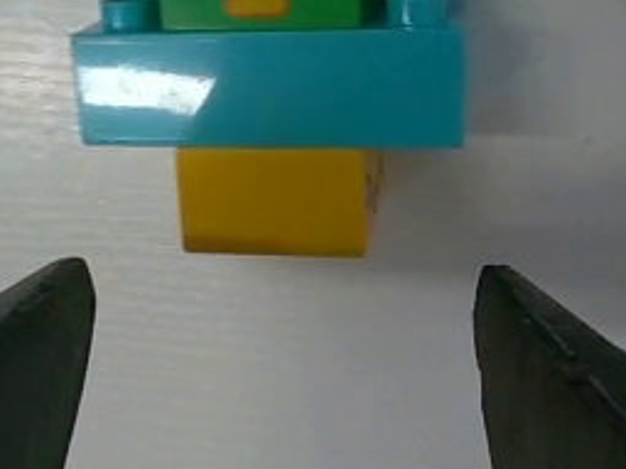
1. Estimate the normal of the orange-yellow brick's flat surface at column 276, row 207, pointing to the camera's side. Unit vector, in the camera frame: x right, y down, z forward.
[-0.14, 0.38, -0.91]
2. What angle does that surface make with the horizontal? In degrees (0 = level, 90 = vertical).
2°
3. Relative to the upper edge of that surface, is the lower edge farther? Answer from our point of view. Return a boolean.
true
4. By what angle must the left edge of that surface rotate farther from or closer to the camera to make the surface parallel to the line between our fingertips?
turn it closer to the camera by 7°
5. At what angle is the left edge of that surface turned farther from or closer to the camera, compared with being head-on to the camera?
farther by 11°
